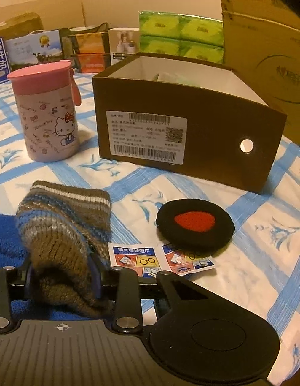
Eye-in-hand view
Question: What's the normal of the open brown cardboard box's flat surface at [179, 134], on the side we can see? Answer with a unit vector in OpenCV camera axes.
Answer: [-0.18, 0.63, -0.76]

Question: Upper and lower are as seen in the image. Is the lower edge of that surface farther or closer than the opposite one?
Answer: Farther.

